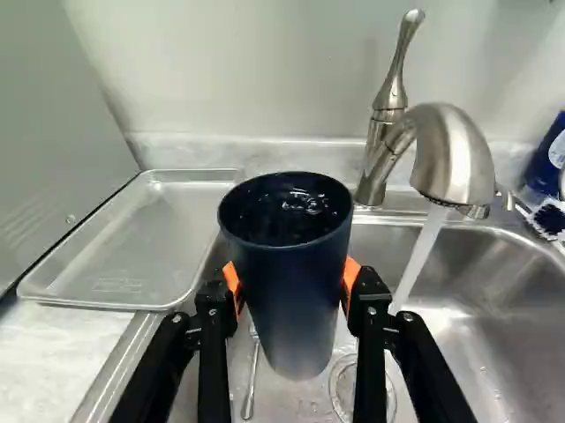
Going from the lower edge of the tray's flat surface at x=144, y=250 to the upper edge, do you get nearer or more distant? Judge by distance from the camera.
more distant
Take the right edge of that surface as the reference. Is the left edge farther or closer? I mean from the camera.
farther
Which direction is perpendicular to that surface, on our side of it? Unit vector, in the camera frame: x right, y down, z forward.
[-0.09, -0.80, -0.59]
